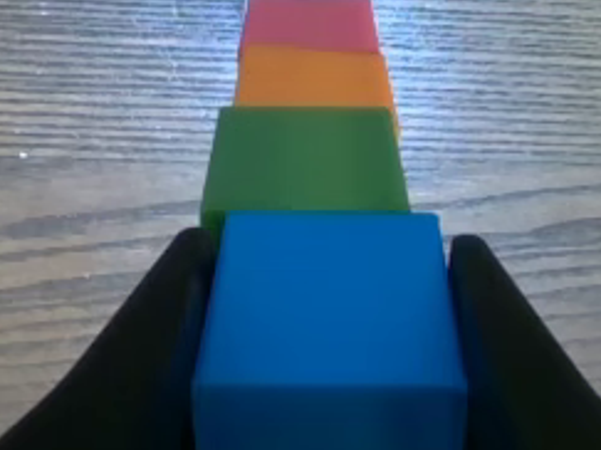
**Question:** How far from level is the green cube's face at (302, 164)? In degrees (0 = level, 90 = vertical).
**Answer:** 85 deg.

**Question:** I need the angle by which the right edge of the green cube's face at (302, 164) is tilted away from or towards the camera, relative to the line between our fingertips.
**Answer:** Away from the camera by 3 deg.

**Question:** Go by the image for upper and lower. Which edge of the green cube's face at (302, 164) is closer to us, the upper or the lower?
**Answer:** The lower edge.

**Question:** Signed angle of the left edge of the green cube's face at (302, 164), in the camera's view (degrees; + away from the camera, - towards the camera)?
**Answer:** -5

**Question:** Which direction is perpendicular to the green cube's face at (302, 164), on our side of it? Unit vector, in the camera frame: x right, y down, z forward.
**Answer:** x=0.05, y=-0.77, z=-0.64

